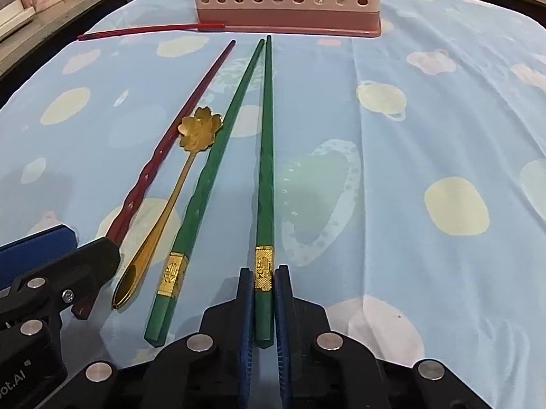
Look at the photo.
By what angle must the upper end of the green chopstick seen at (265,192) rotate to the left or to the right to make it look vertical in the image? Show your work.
Ends: upper (268,36); lower (263,348)
Result: turn it 1 degree left
